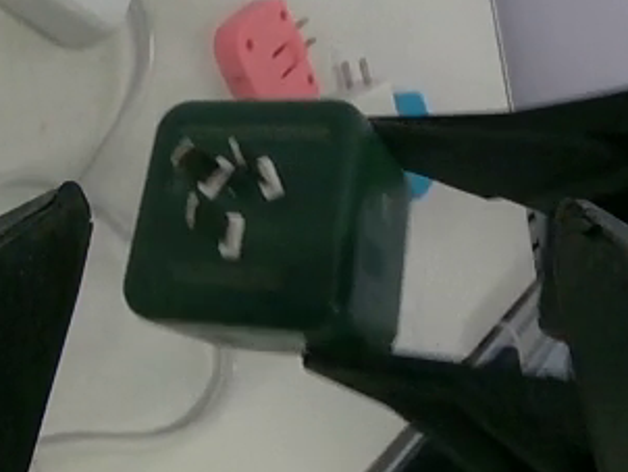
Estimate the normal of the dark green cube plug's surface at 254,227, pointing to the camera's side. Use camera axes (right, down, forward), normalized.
x=-0.27, y=-0.23, z=-0.94
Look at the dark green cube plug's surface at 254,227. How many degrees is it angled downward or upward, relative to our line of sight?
upward by 15°
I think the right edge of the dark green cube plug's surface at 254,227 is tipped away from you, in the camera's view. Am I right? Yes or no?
no
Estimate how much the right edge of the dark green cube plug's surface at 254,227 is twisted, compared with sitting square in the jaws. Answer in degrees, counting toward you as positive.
13
